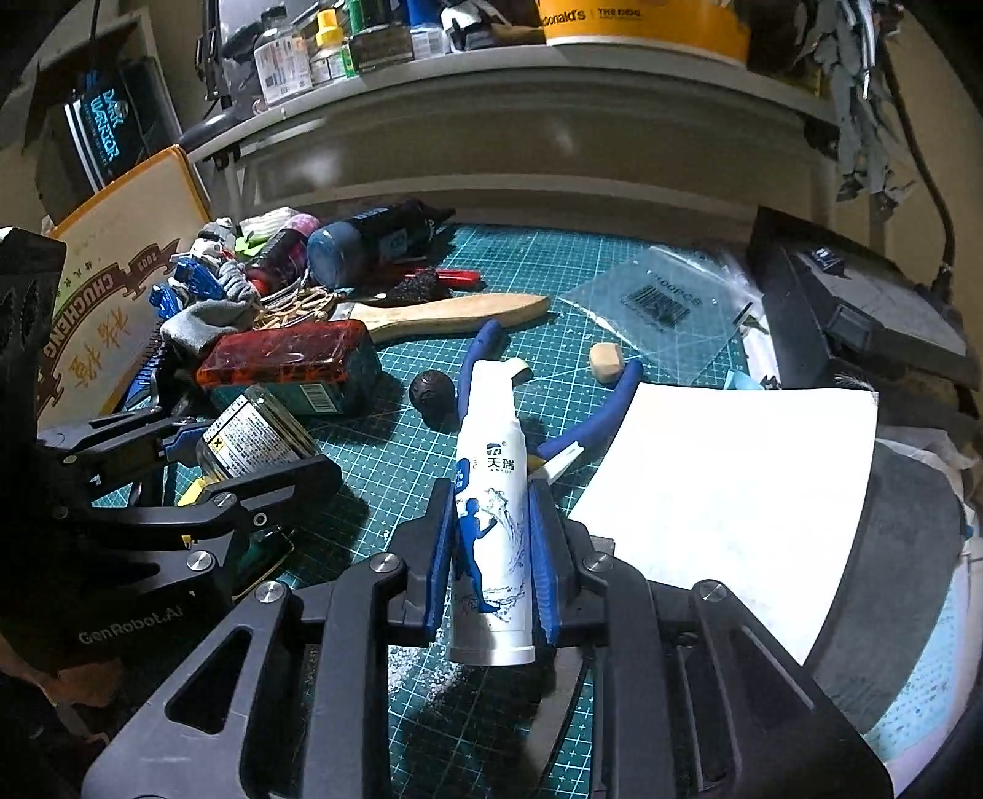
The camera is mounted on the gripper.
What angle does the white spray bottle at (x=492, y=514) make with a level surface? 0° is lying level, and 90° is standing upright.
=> 2°.
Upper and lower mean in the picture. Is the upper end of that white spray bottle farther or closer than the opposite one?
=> Farther.
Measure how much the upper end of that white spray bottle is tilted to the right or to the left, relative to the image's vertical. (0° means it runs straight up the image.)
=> 0°.
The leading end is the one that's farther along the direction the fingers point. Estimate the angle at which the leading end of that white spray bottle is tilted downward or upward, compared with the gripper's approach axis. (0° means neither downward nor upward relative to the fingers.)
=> Upward by 38°.
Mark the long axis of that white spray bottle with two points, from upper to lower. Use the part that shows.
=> (x=492, y=360) and (x=492, y=665)
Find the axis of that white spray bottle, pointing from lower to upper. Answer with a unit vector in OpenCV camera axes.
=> [0.00, -0.80, 0.60]
